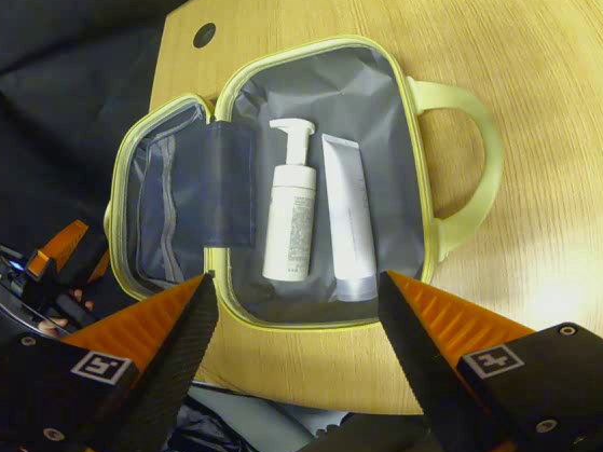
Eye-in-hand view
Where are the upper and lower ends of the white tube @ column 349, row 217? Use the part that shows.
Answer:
column 339, row 132 and column 357, row 301
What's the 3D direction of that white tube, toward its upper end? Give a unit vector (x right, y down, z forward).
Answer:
x=-0.07, y=-1.00, z=0.04
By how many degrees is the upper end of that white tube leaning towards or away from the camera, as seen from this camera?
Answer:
4 deg away
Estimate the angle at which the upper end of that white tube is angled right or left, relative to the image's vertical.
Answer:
6 deg left
